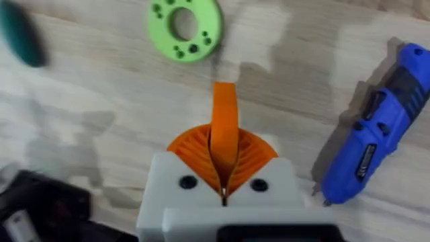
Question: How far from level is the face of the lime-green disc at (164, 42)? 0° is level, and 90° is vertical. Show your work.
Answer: Normal (right, down, forward): (-0.20, 0.40, -0.89)
Up: (-0.20, 0.38, -0.90)
Result: 1 deg

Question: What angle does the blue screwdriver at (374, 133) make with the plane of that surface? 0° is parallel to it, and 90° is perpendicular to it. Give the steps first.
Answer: Ends: upper (427, 47); lower (328, 207)
Axis, lower to upper (right, down, forward): (0.31, -0.88, -0.35)
Other normal: (-0.20, 0.40, -0.89)
Result: 6 deg

